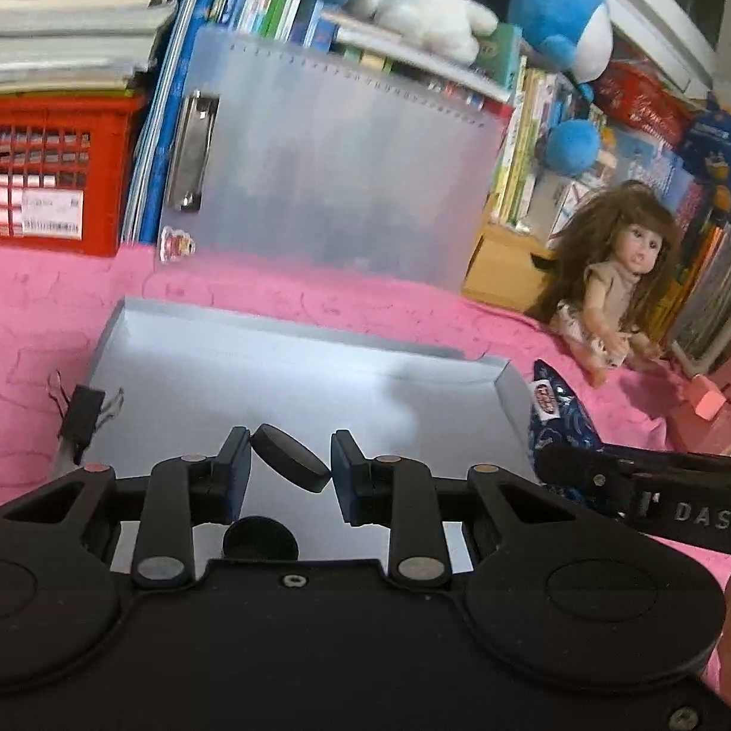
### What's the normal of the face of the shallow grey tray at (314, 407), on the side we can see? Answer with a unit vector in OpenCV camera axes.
[0.36, -0.73, -0.58]

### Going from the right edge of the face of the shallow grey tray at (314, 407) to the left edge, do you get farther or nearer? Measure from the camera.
nearer

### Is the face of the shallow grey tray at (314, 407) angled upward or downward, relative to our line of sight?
upward

